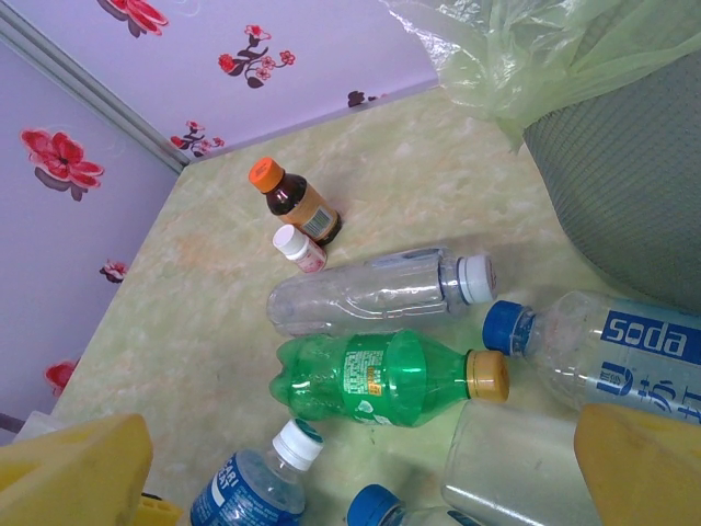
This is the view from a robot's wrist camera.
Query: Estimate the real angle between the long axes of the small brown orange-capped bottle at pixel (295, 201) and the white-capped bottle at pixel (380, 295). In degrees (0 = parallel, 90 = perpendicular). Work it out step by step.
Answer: Ends: right (336, 235); left (253, 166)
Axis, left to right (right, down, forward): (0.65, 0.53, 0.54)
Other ends: right (495, 277); left (267, 313)
Other axis, left to right: (0.86, -0.18, -0.49)
Result: 78 degrees
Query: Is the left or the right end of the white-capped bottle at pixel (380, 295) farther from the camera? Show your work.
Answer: Ends: right (495, 277); left (267, 313)
Axis, left to right (right, down, forward): (0.86, -0.18, -0.49)
Result: left
